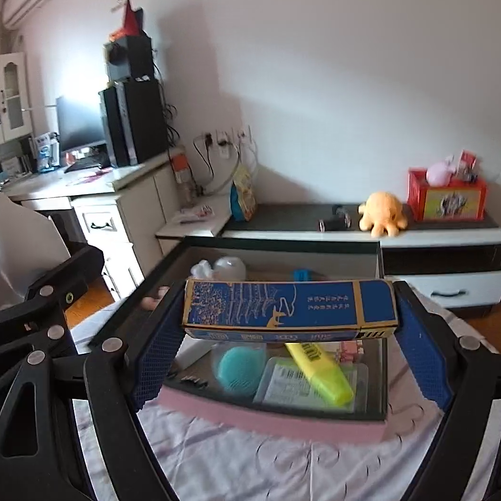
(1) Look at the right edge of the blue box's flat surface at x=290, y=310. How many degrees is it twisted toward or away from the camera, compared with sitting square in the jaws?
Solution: 3 deg toward the camera.
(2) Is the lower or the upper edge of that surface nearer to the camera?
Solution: The lower edge.
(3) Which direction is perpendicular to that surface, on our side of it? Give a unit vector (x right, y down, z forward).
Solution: x=-0.14, y=-0.59, z=-0.80
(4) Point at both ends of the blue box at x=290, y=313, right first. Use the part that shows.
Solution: x=397, y=307 and x=183, y=308
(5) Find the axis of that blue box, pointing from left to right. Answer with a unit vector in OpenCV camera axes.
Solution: x=0.98, y=-0.01, z=-0.18
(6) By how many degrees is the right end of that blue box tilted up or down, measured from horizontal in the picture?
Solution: 0 deg.
